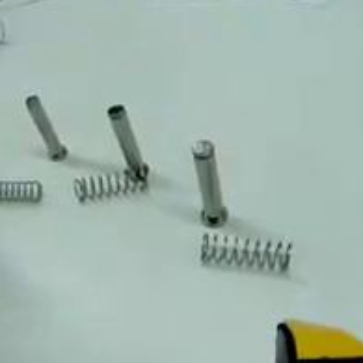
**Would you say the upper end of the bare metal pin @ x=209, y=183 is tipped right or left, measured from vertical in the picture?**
Left

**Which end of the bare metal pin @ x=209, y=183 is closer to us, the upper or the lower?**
Upper

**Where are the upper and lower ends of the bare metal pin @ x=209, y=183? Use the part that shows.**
x=202, y=140 and x=216, y=226

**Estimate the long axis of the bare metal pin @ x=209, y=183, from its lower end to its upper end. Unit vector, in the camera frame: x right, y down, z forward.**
x=-0.16, y=-0.69, z=-0.71

